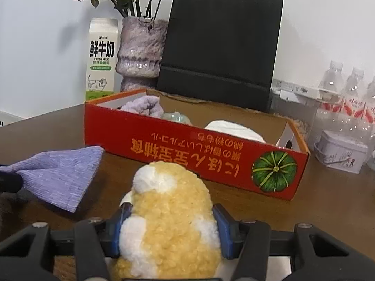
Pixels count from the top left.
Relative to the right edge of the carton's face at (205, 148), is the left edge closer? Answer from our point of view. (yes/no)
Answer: No
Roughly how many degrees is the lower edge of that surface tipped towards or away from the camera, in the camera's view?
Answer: 21° away
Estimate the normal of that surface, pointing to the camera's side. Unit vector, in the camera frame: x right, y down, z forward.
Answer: (-0.27, 0.32, -0.91)
